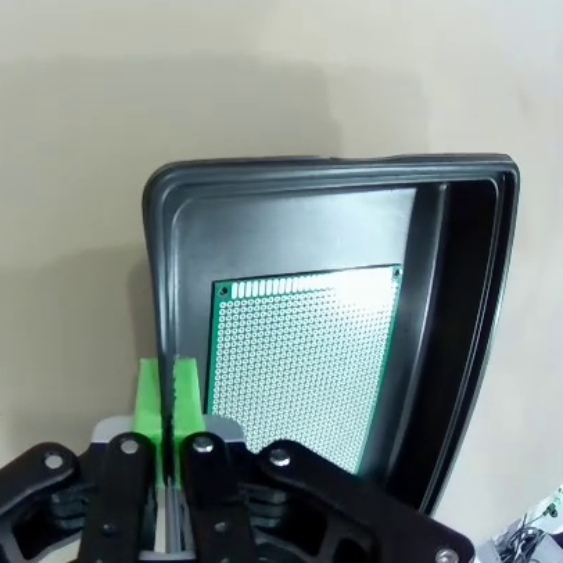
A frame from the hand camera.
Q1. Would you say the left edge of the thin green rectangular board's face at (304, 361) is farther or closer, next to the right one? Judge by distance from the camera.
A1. Closer

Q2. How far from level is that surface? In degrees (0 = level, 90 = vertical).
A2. 5°

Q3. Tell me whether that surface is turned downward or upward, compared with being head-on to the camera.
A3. Downward

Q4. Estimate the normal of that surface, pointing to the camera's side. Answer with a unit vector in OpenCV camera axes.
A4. (0.41, 0.34, -0.84)

